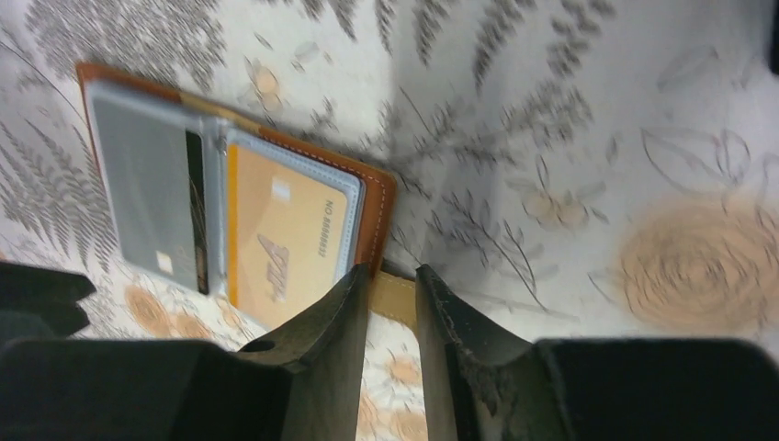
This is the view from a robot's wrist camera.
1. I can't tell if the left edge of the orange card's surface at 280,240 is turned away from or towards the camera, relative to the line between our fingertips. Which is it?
away
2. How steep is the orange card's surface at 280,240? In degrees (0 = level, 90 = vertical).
0 degrees
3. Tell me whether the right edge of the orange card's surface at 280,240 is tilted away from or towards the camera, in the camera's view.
towards
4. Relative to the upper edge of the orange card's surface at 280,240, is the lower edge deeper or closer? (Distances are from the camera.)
deeper
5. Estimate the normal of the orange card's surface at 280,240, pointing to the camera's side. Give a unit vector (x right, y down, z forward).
(-0.41, 0.40, -0.82)
